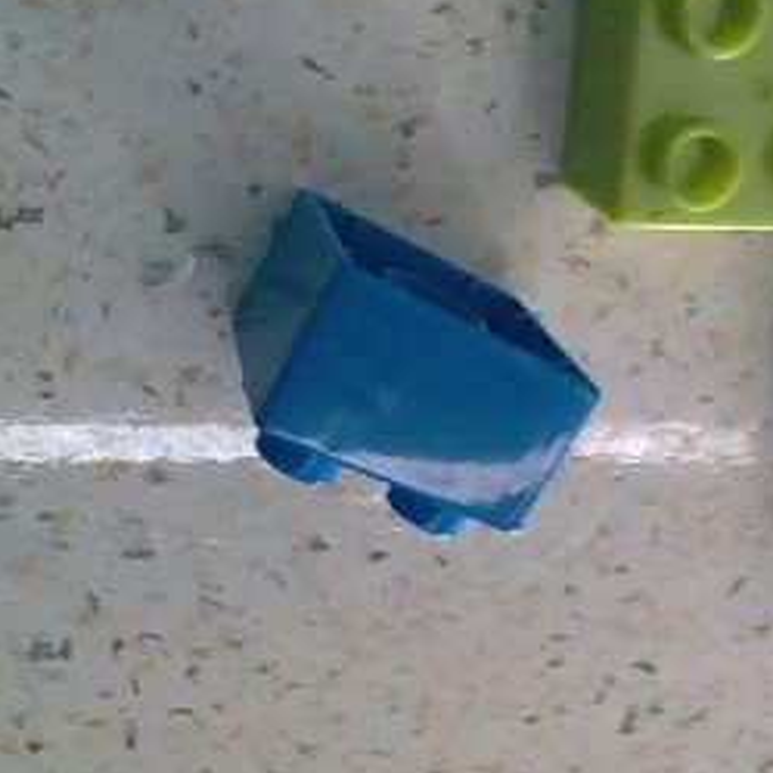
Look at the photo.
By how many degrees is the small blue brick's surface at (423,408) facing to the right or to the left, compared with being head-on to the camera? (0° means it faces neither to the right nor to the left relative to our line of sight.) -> To the right by 13 degrees.
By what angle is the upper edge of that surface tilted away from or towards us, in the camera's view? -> Towards us by 24 degrees.
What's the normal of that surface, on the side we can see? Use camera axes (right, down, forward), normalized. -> (0.18, 0.38, -0.91)
